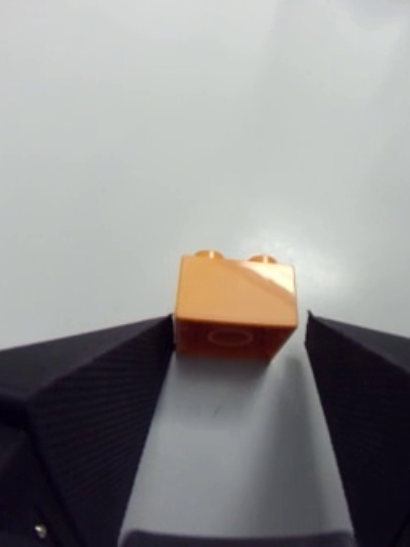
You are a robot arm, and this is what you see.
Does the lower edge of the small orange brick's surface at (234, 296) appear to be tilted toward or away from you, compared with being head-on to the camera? Toward
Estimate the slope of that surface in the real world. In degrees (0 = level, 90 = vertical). 5°
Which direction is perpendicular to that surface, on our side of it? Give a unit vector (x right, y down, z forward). x=0.05, y=-0.43, z=-0.90
